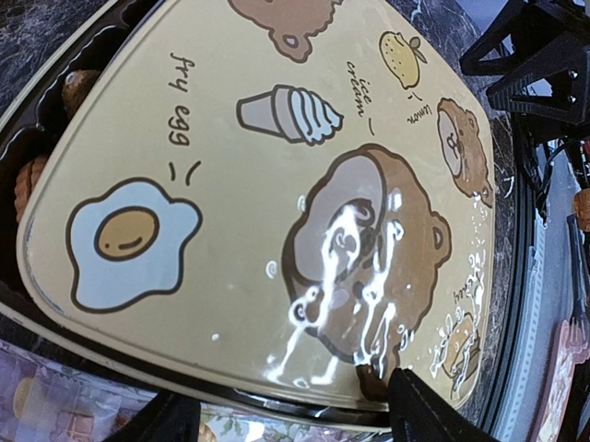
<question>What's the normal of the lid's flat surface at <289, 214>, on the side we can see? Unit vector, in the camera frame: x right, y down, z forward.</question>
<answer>x=0.49, y=-0.15, z=-0.86</answer>
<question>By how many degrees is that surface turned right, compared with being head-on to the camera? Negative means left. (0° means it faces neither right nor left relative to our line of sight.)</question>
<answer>29</answer>
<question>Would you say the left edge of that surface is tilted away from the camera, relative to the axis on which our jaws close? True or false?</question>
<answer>false</answer>
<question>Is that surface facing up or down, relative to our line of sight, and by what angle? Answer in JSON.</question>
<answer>{"direction": "up", "degrees": 11}</answer>
